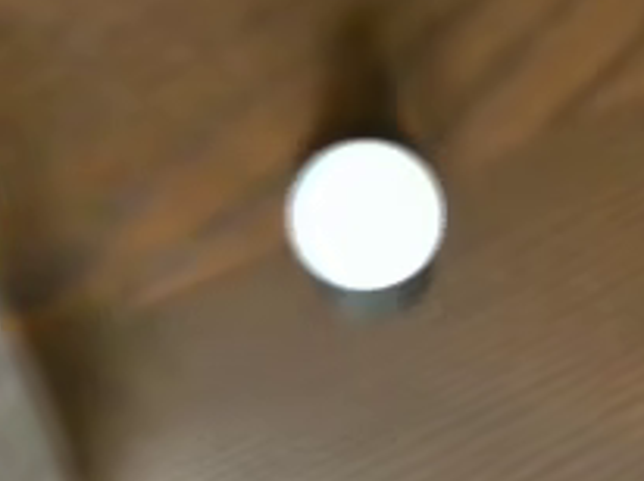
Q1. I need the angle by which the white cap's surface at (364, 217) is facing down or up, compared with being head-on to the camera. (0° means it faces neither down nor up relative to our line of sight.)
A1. 2 deg down

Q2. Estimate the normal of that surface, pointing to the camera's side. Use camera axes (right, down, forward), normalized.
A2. x=-0.01, y=0.06, z=-1.00

